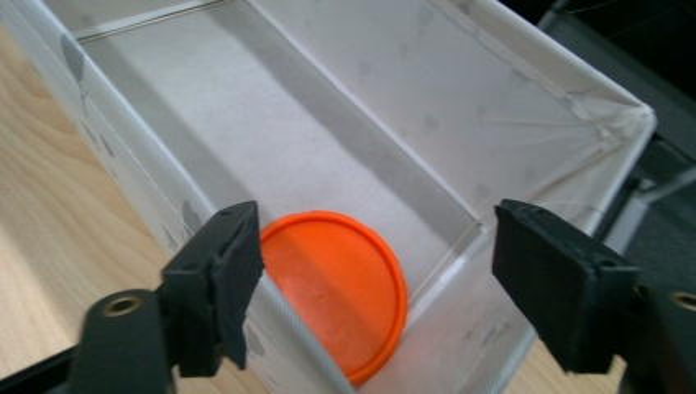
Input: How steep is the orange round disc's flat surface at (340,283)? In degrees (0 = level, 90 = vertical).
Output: 2 deg
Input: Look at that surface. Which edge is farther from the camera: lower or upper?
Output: Upper
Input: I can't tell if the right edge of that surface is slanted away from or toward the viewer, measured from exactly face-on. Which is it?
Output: Away
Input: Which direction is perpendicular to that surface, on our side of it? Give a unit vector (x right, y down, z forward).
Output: x=0.21, y=-0.46, z=-0.86
